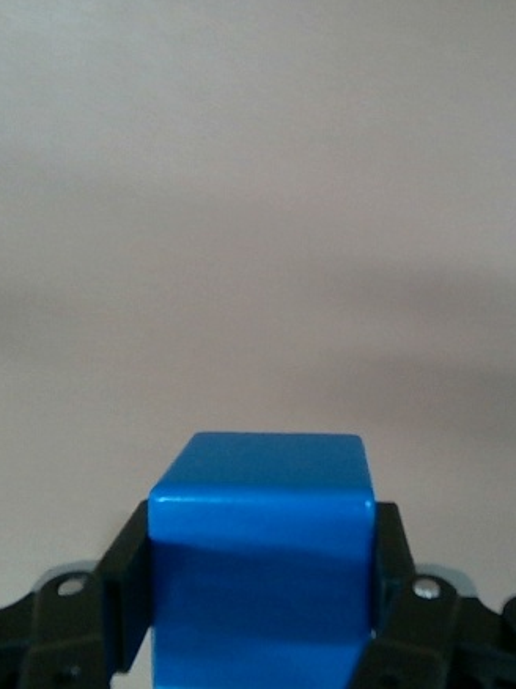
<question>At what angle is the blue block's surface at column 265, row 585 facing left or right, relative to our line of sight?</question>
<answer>7° left</answer>
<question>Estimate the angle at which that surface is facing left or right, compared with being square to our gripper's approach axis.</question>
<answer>3° left</answer>
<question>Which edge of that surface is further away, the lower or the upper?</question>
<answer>lower</answer>
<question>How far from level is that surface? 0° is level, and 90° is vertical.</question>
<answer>10°</answer>
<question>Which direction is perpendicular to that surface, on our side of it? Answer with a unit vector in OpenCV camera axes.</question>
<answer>x=-0.13, y=0.15, z=-0.98</answer>
